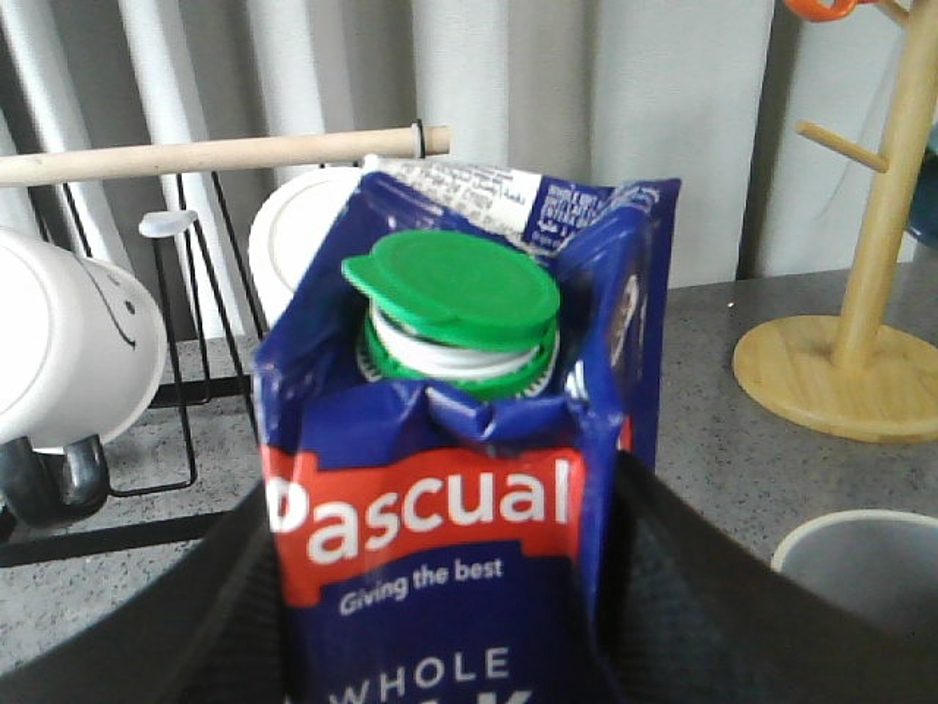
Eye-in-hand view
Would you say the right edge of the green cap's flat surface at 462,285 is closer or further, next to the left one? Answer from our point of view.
Further
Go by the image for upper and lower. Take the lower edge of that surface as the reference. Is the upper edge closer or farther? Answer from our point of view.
Farther
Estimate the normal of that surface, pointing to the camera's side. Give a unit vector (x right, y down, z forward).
x=0.21, y=-0.79, z=-0.57
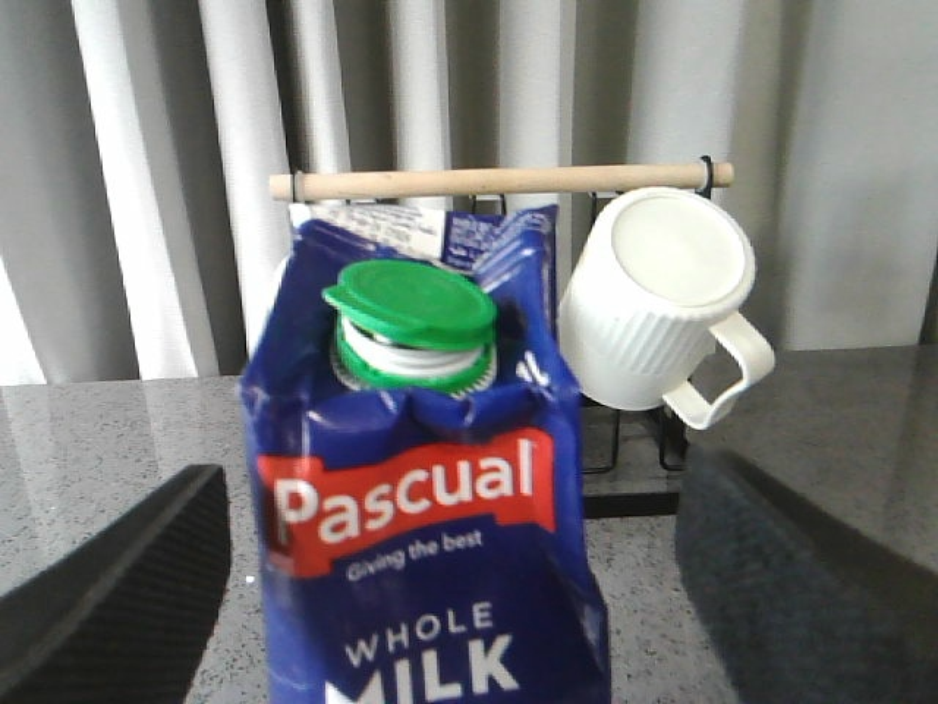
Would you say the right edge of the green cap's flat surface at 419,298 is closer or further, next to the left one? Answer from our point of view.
Further
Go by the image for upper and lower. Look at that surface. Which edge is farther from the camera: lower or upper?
Upper
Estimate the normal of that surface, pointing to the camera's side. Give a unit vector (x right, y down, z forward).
x=0.22, y=-0.85, z=-0.48
